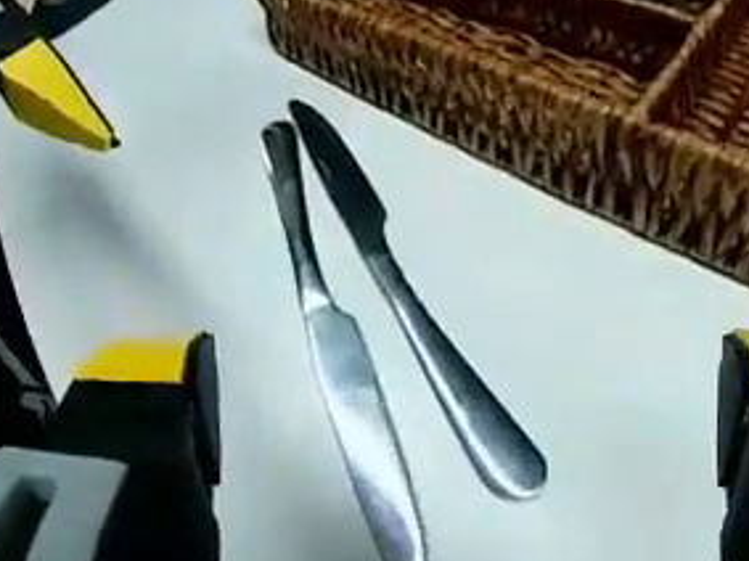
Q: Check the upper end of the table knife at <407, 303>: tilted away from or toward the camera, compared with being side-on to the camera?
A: away
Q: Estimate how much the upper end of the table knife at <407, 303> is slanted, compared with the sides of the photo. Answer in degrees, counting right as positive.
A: -29
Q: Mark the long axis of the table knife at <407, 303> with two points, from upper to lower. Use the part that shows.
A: <301, 96> and <527, 499>
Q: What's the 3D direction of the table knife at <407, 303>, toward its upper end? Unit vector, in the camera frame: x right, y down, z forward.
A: [-0.35, -0.72, 0.60]
